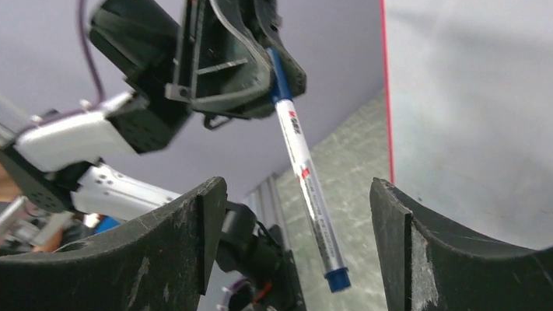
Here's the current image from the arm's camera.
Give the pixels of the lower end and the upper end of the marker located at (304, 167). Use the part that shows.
(342, 290) and (268, 48)

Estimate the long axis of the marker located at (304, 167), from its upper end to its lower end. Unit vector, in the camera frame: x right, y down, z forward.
[0.22, 0.82, -0.52]

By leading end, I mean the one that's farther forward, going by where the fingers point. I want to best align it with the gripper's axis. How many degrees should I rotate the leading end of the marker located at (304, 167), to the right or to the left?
turn it 16° right

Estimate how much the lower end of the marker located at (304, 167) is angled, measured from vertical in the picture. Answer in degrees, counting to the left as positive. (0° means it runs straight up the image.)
-17

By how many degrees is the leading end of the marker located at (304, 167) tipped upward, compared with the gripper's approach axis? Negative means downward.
7

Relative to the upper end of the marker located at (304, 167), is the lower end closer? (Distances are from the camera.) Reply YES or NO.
YES

